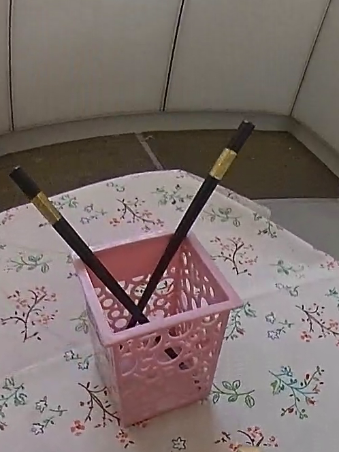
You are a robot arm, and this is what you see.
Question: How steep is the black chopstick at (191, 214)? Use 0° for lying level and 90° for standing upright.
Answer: 55°

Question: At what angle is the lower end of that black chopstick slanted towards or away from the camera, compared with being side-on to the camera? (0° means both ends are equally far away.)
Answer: away by 5°

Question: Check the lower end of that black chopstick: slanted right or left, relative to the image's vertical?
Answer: left

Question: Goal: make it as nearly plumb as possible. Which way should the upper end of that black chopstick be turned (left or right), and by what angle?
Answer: turn it left by 23°

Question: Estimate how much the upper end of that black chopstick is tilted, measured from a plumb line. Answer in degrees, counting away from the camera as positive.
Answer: 29

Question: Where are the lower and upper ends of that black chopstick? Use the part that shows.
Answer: (138, 311) and (250, 122)

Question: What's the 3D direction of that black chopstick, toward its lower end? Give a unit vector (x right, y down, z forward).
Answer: (-0.47, 0.88, 0.13)

